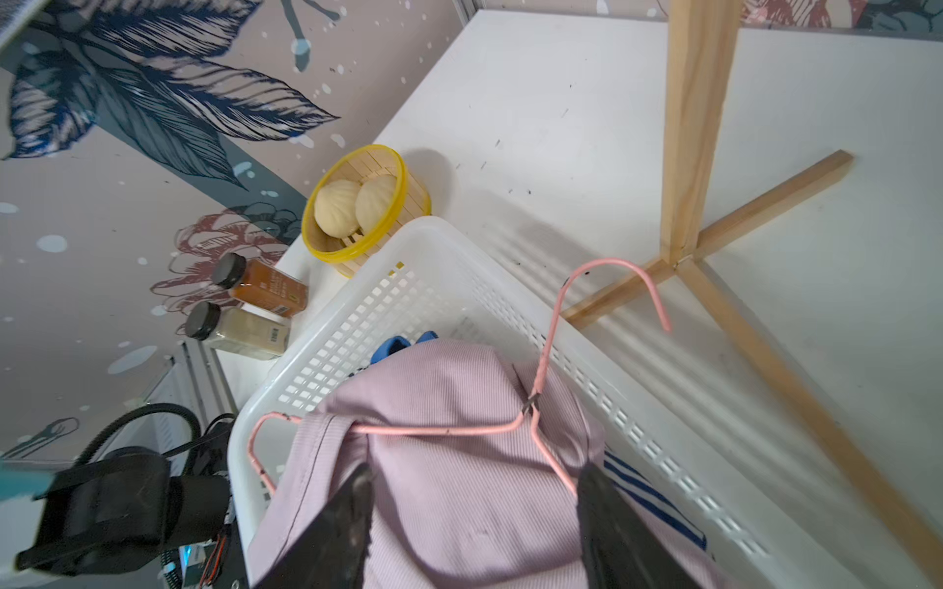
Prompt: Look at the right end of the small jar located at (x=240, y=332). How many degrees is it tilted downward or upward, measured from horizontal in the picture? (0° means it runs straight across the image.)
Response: Down by 17°

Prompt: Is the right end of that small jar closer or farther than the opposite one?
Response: Farther

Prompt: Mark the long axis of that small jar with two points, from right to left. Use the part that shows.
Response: (x=287, y=346) and (x=188, y=317)

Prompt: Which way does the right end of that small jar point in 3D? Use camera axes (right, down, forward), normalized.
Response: [0.46, 0.37, 0.81]

